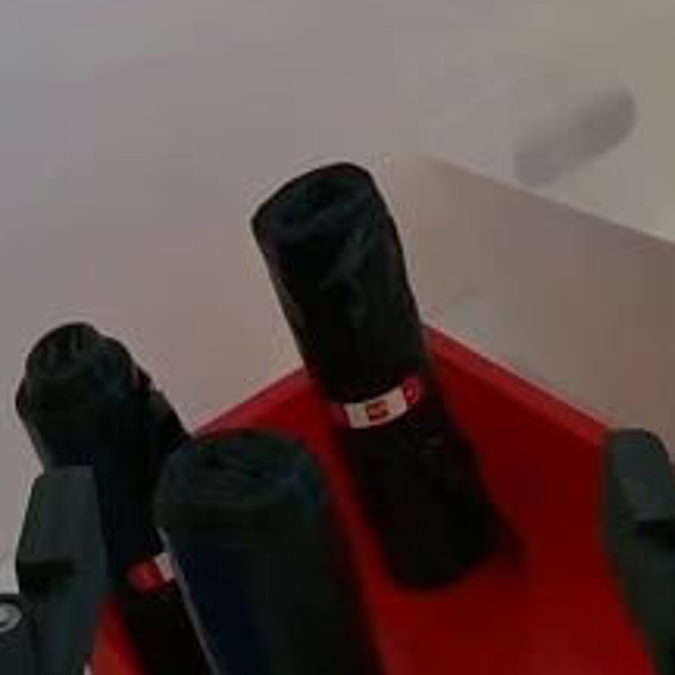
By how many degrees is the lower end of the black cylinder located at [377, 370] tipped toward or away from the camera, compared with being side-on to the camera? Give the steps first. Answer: Ends: lower [446, 583]; upper [311, 172]
Axis, upper to lower (right, down, forward): x=0.27, y=0.79, z=0.54
Result: away from the camera by 36 degrees
